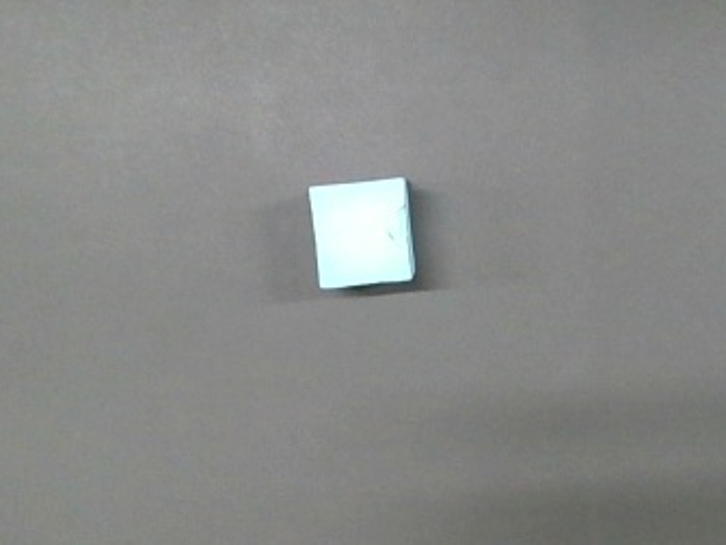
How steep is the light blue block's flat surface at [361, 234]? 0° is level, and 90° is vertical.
2°
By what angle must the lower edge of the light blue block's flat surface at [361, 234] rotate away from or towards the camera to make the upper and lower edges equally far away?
turn it towards the camera by 1°
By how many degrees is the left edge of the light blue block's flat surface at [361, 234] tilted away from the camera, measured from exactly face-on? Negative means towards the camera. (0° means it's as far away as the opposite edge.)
7
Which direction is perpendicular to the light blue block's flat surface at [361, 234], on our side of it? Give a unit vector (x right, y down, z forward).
x=-0.13, y=0.06, z=-0.99
